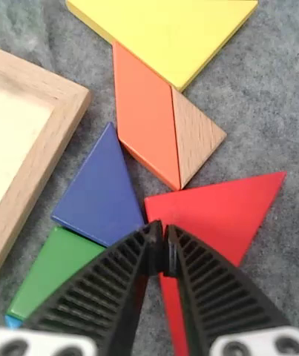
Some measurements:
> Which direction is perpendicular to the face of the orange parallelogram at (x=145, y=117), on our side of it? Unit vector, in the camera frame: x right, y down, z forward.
[0.10, -0.21, -0.97]
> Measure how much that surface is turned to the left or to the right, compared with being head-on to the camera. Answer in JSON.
{"direction": "right", "degrees": 6}
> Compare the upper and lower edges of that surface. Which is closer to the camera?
Lower
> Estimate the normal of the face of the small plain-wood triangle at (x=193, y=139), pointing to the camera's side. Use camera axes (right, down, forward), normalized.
[0.13, -0.22, -0.97]
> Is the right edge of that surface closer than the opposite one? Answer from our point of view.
Nope
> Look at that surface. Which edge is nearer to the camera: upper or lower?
Lower
